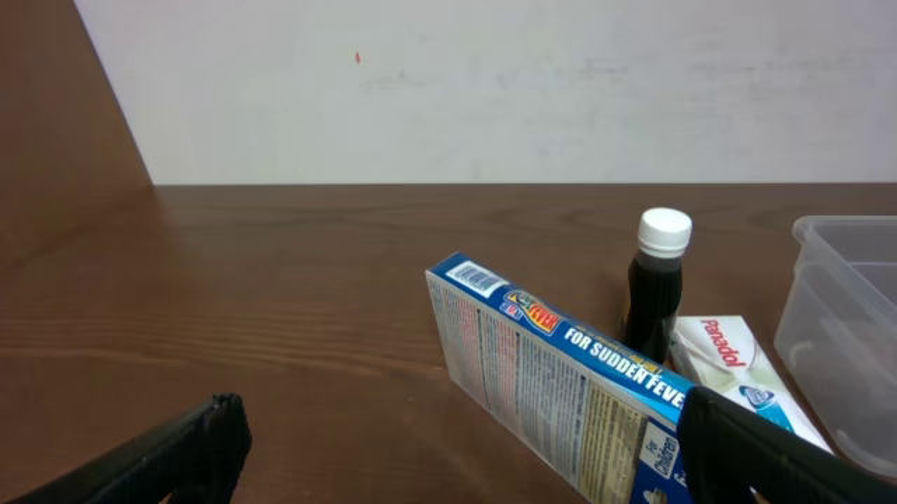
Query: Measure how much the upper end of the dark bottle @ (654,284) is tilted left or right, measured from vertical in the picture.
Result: Right by 9 degrees.
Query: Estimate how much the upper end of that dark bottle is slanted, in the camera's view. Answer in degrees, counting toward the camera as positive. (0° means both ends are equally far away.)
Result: 30
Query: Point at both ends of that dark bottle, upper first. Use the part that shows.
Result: (666,209) and (642,359)
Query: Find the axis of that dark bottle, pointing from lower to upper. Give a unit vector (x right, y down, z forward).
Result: (-0.07, -0.89, -0.45)
